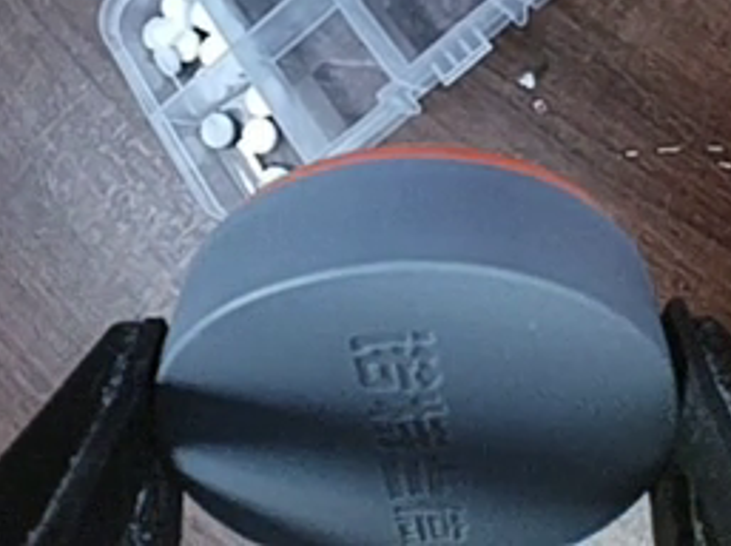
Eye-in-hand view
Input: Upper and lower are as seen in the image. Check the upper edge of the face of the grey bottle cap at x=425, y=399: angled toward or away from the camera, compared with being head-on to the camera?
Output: toward
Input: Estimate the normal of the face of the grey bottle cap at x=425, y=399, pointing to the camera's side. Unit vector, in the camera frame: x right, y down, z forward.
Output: x=-0.05, y=0.60, z=-0.80
